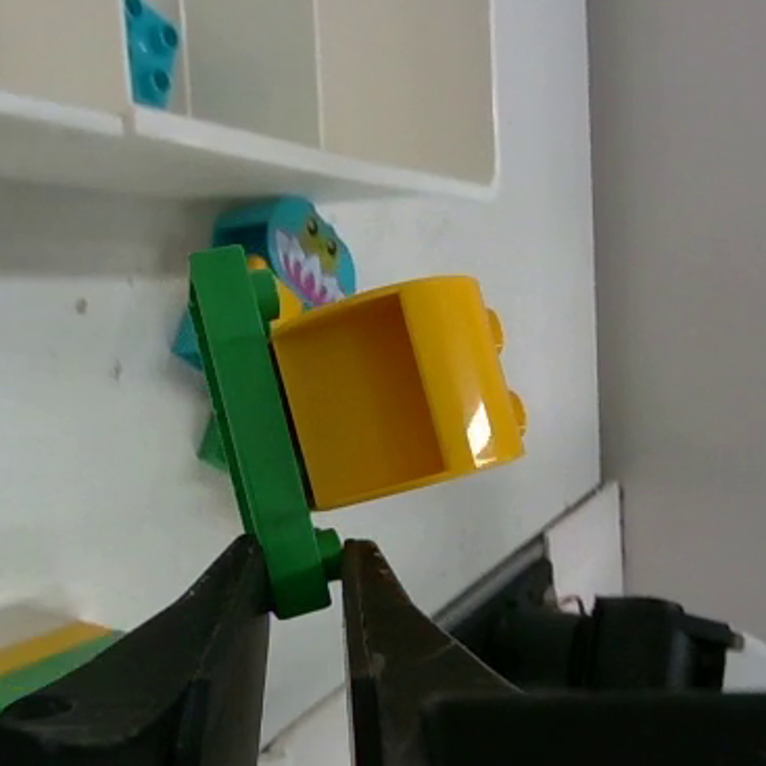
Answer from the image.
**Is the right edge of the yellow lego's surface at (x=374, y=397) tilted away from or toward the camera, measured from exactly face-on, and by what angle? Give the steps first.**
Normal (right, down, forward): x=-0.19, y=-0.05, z=-0.98
Result: 12° toward

